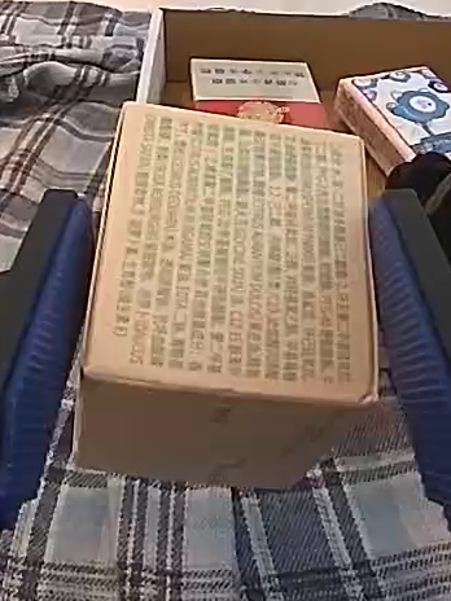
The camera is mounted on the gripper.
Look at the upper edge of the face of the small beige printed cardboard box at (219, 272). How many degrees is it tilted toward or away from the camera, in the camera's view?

away by 30 degrees

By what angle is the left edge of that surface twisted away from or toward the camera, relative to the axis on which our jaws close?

toward by 9 degrees

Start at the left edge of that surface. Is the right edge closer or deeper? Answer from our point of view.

deeper

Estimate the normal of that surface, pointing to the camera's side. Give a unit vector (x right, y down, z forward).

(0.16, -0.47, -0.87)

